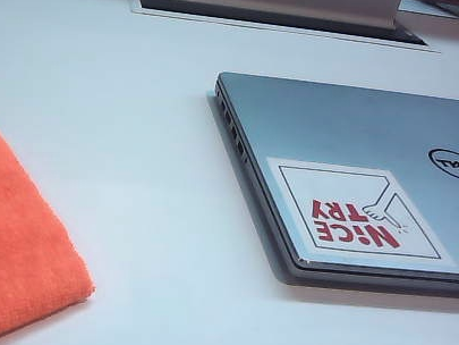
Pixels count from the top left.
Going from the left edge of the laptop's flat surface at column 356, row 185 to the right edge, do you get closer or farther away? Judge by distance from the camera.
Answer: farther away
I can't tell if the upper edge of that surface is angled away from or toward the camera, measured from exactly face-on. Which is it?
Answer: away
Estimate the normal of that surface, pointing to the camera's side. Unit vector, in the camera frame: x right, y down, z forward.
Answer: (0.28, -0.79, -0.55)
